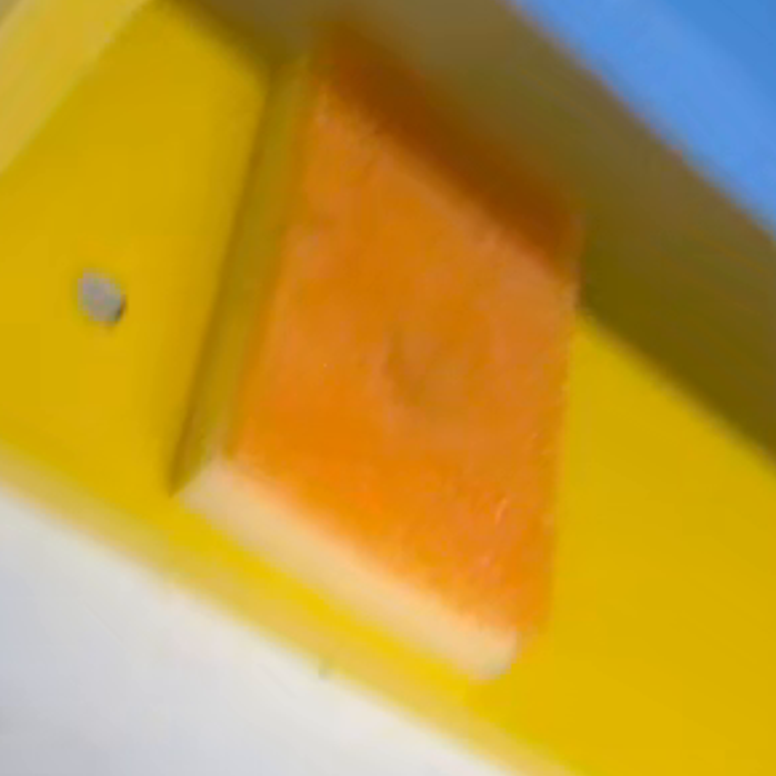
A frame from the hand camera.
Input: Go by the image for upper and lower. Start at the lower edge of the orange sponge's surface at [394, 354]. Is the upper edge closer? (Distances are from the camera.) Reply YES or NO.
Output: NO
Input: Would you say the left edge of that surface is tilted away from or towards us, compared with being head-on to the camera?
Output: towards
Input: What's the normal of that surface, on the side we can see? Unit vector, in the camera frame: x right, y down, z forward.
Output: (0.58, -0.48, -0.66)
